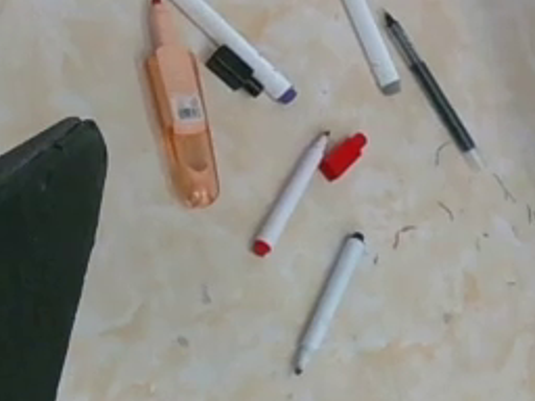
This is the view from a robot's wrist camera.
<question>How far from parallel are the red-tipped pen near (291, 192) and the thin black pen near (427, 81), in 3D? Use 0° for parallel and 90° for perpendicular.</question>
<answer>67°.</answer>
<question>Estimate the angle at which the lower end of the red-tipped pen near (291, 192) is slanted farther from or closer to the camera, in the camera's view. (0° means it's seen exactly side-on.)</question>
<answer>Closer to the camera by 31°.</answer>
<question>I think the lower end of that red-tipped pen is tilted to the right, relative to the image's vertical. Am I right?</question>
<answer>No.</answer>
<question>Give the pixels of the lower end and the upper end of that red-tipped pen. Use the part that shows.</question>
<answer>(257, 255) and (325, 131)</answer>
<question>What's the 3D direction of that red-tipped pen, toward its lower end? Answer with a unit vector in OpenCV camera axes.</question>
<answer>(-0.43, 0.75, -0.50)</answer>
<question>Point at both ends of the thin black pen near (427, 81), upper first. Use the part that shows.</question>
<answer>(382, 11) and (472, 153)</answer>
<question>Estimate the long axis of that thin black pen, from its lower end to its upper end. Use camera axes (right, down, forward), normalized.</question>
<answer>(-0.53, -0.85, -0.03)</answer>
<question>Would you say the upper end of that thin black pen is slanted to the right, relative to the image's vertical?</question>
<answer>No.</answer>
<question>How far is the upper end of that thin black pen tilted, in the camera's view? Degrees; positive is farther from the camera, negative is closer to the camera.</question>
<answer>-1</answer>
